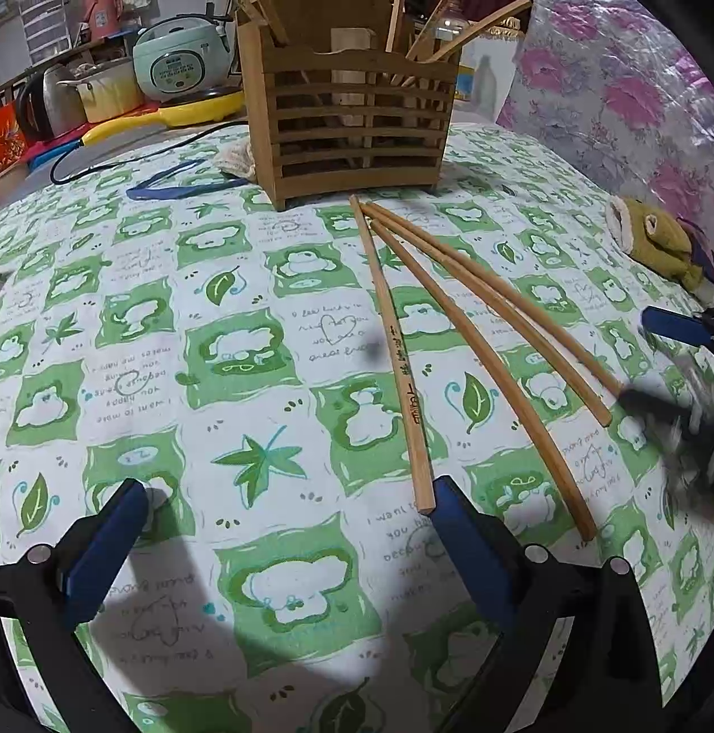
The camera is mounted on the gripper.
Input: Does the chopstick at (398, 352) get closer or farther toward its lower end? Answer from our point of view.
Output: closer
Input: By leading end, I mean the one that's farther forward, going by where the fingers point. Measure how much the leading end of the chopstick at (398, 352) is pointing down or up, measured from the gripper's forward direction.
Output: up by 41°
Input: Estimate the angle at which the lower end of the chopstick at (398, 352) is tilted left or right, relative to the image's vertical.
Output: right by 13°
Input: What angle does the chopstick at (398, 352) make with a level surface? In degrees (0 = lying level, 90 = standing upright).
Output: 0°
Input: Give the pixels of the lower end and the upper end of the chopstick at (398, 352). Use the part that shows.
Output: (427, 514) and (352, 195)
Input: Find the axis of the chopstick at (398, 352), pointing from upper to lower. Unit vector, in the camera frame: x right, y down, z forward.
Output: (0.11, 0.81, -0.58)
